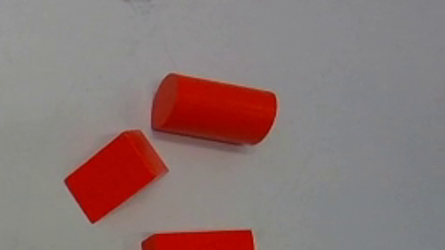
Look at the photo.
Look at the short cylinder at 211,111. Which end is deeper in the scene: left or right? the right end
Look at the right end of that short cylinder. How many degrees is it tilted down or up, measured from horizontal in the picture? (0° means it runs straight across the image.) down by 11 deg
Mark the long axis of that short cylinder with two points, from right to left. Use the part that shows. 272,124 and 153,100
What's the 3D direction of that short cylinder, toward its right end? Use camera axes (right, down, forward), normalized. [0.86, 0.24, 0.46]
